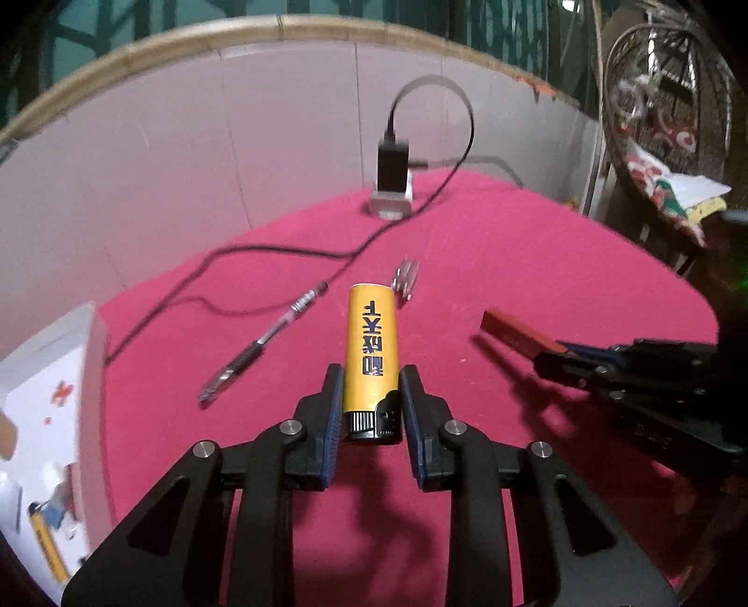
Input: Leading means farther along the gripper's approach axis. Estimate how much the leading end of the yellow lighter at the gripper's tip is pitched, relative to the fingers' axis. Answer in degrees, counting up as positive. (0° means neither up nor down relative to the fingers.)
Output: 37
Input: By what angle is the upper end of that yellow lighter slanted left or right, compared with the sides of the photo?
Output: left by 1 deg
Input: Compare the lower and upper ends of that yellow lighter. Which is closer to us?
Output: the lower end
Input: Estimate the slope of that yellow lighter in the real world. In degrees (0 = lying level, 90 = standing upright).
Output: 9 deg
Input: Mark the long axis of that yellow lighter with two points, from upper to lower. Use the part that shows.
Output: [371, 283] and [374, 444]
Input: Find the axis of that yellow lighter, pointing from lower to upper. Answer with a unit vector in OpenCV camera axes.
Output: [-0.02, -0.79, 0.61]
